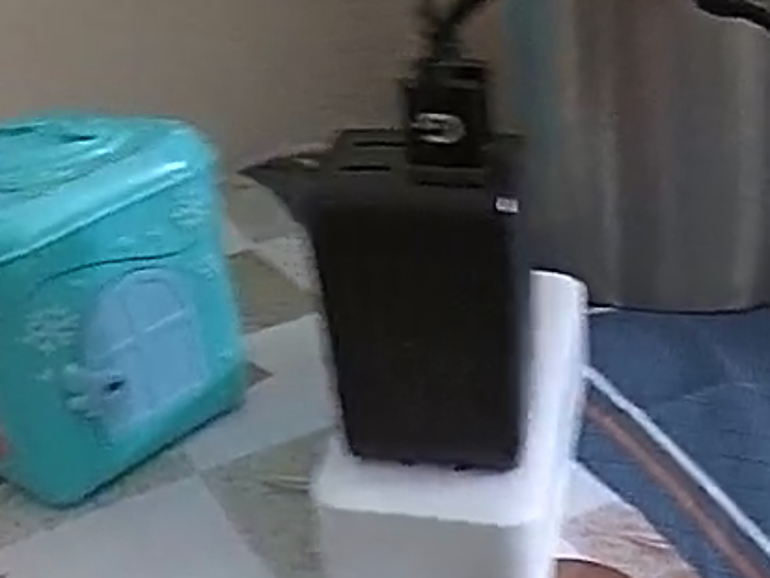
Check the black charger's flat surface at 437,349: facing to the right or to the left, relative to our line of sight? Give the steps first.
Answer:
Normal (right, down, forward): (-0.16, 0.49, -0.86)
Result: left
